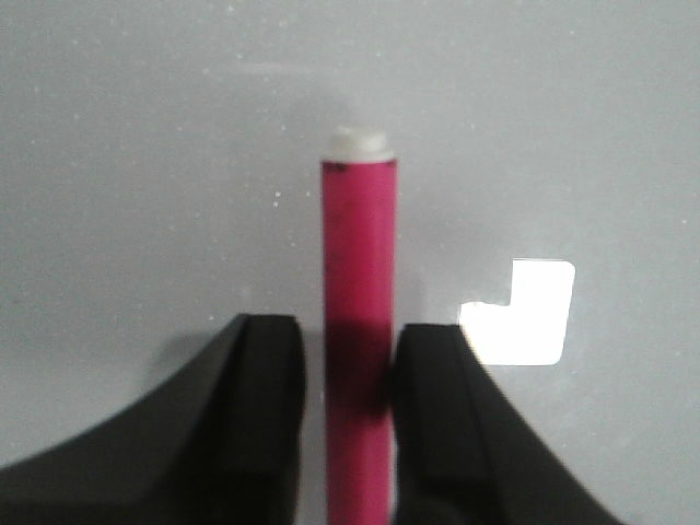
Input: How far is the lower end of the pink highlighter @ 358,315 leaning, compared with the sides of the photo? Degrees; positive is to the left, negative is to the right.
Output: 1
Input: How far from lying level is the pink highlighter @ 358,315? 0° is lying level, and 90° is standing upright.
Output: 2 deg
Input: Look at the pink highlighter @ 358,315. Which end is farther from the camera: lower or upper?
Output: Lower
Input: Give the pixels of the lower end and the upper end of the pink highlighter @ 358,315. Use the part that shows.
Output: 354,524 and 361,128
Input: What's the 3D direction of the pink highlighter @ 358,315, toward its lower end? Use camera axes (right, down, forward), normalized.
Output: (-0.01, 0.95, 0.32)
